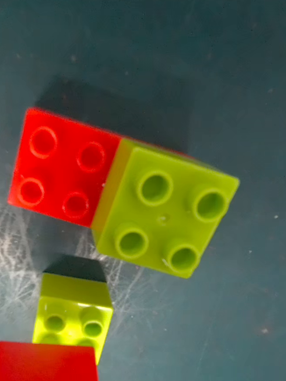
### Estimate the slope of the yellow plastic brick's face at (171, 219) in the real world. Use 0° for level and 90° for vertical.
3 deg

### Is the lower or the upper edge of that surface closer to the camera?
the upper edge

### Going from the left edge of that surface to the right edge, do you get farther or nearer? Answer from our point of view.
farther

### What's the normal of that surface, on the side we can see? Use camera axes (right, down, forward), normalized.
[0.27, 0.21, -0.94]

